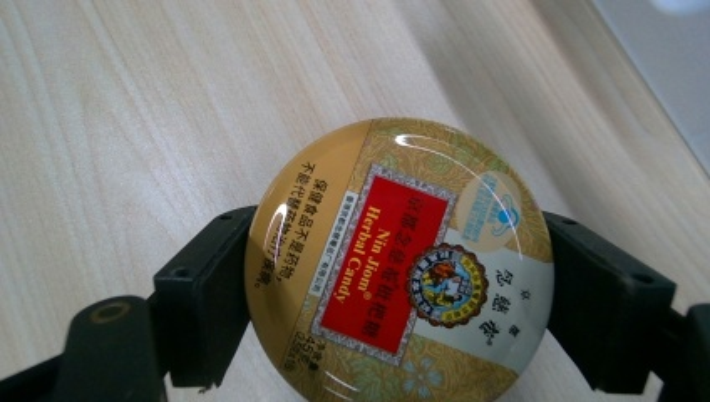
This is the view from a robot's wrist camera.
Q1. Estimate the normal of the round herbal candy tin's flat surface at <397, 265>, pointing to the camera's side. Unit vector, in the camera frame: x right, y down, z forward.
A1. (-0.01, -0.13, -0.99)

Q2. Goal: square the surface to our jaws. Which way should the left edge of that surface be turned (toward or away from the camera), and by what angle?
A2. Turn it toward the camera by 1 degree

